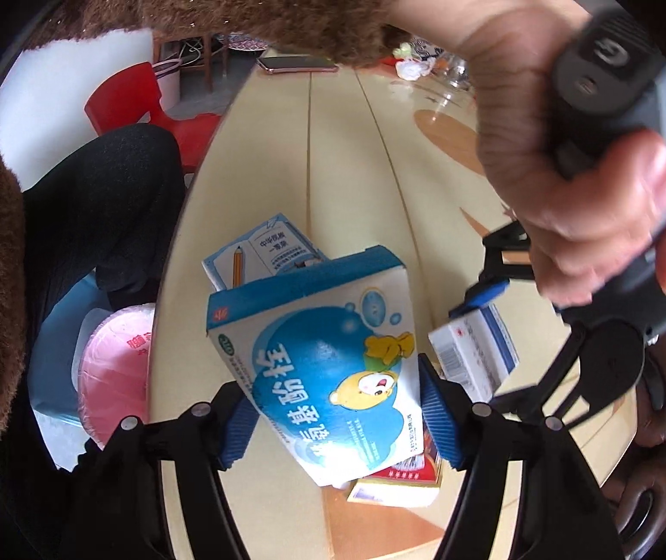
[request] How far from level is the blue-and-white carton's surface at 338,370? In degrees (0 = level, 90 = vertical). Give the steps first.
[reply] Normal (right, down, forward): [0.22, 0.29, -0.93]
Up: [0.19, -0.46, -0.87]
Result: 44°
